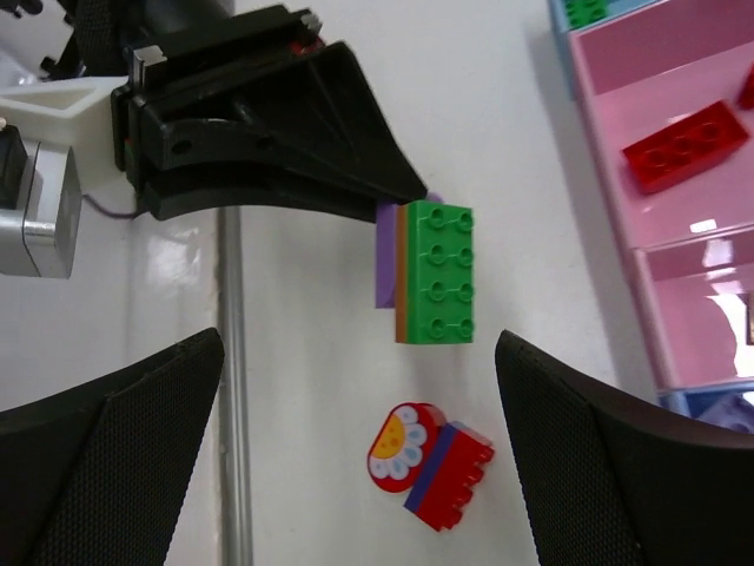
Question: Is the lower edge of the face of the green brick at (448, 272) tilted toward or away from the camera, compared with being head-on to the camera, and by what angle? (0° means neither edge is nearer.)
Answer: toward by 8°

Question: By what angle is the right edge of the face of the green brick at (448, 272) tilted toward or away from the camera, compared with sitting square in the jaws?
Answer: away by 25°

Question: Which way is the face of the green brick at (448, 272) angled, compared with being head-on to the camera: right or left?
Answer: right

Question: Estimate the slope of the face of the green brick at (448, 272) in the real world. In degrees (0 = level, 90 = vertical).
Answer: 50°

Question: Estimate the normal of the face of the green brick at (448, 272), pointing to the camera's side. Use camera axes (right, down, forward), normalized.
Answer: x=0.42, y=-0.10, z=-0.90

